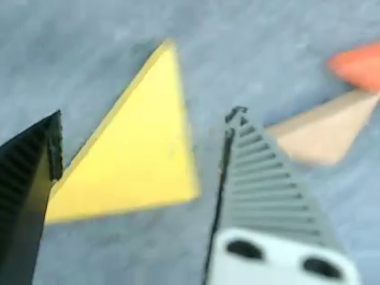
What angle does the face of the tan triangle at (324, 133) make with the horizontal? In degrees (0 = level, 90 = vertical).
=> 3°
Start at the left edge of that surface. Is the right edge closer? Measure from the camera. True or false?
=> false
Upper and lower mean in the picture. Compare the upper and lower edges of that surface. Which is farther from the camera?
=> lower
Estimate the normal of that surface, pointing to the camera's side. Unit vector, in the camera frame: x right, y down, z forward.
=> (0.20, 0.55, -0.81)
